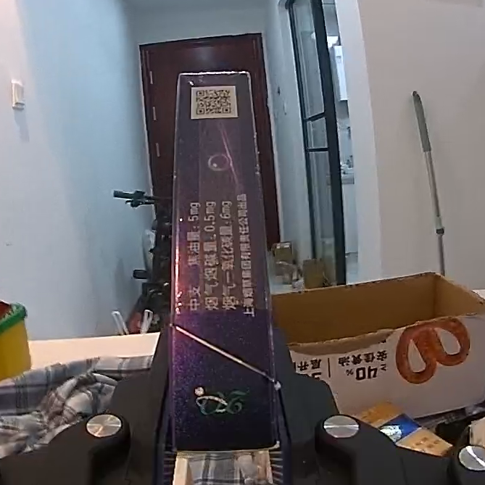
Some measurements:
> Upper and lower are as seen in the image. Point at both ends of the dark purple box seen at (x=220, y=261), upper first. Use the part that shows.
(x=220, y=72) and (x=220, y=450)
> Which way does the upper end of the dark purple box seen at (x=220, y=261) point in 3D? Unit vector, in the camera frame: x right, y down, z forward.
(-0.02, -0.93, 0.37)
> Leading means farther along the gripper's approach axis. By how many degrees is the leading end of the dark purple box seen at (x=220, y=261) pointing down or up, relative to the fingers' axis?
up by 50°
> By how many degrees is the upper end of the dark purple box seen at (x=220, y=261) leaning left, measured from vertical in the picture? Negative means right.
0
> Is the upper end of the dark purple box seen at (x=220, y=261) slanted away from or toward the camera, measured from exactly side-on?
away from the camera
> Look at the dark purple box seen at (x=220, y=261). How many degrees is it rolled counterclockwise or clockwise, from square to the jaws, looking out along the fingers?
0°
